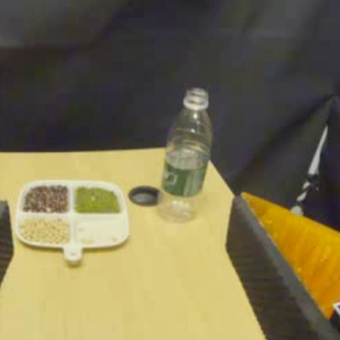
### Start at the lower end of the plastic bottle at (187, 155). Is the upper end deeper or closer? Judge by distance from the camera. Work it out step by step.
Ends: upper (199, 88); lower (173, 221)
Axis, lower to upper (right, down, forward): [0.13, -0.85, -0.51]
Result: Closer.

